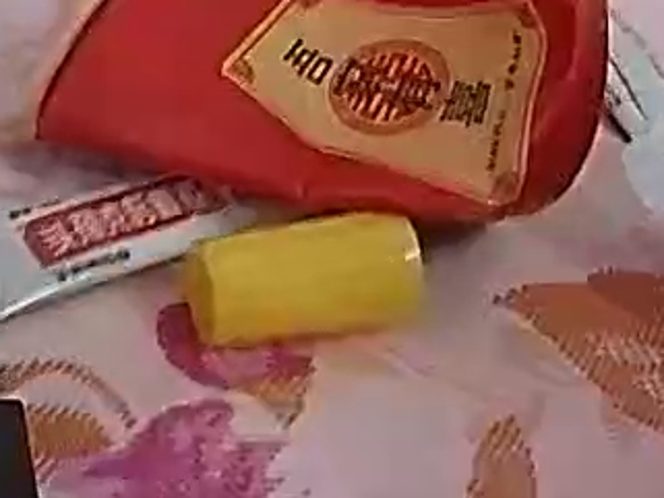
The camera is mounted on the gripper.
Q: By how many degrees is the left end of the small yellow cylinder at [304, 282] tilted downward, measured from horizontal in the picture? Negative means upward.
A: 6
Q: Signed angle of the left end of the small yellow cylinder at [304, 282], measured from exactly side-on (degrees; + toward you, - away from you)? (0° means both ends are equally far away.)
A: 20
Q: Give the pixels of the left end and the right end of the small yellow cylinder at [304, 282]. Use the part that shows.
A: [184, 294] and [423, 269]
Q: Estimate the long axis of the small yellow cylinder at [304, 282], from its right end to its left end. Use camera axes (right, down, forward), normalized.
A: [-0.93, 0.09, -0.35]
